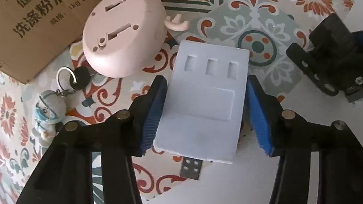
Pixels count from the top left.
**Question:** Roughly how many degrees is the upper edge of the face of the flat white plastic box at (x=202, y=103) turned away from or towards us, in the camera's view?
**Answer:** away by 7°

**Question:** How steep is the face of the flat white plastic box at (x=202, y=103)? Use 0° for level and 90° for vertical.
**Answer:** 3°

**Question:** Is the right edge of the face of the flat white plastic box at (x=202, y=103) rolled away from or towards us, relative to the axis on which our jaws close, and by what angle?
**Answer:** towards by 2°

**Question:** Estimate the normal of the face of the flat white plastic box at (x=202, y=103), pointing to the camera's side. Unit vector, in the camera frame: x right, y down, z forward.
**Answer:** x=-0.14, y=-0.13, z=-0.98

